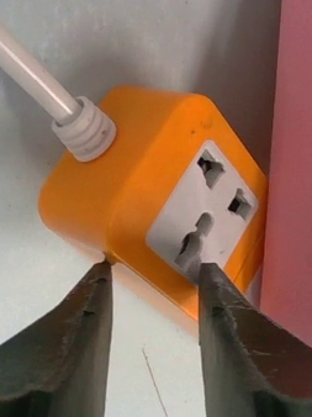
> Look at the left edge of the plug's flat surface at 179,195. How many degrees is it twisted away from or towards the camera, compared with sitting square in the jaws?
Towards by 41 degrees.
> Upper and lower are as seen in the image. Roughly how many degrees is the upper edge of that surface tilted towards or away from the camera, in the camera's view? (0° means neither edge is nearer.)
Towards by 13 degrees.
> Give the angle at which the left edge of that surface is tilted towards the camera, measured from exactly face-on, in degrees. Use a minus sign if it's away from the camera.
44
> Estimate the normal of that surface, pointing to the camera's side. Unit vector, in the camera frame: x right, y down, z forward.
x=0.65, y=0.18, z=-0.74
